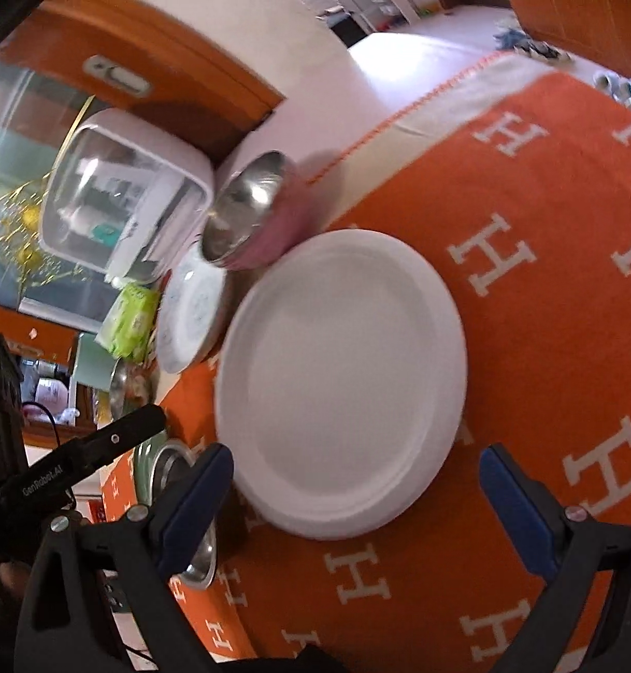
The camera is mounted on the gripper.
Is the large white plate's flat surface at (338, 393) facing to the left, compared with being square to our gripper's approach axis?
Yes
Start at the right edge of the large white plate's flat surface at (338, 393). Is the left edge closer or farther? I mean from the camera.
Farther
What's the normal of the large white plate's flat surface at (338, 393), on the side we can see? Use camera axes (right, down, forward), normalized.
x=-0.65, y=-0.25, z=-0.72
